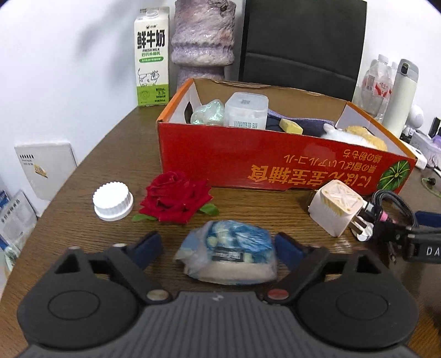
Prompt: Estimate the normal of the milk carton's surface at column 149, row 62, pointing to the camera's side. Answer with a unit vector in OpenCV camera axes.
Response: x=0.17, y=0.61, z=-0.78

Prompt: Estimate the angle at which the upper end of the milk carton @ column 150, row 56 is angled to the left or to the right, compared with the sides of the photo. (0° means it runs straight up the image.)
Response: Left by 1 degree.

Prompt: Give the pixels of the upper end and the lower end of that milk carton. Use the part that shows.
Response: column 151, row 7 and column 153, row 105

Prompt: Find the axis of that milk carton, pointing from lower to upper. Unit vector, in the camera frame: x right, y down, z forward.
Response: x=0.06, y=-0.80, z=-0.60

